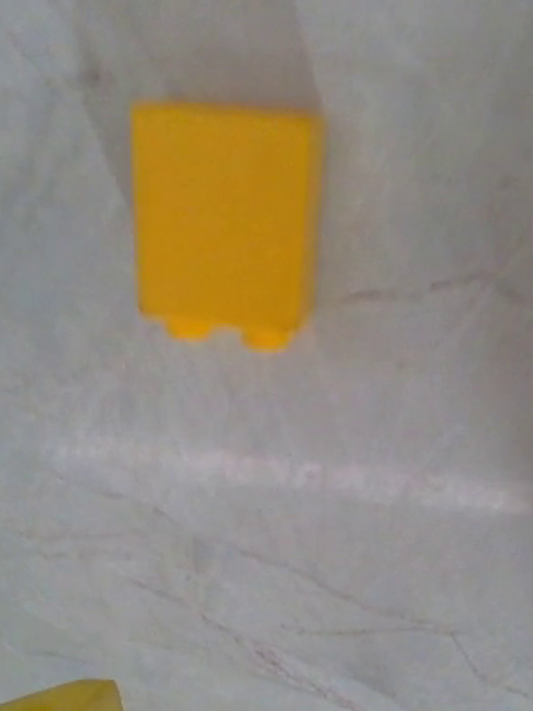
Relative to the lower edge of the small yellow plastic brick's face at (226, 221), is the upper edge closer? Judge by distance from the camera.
yes
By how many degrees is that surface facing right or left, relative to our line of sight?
19 deg left
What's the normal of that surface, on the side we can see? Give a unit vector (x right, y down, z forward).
(-0.27, 0.31, -0.91)
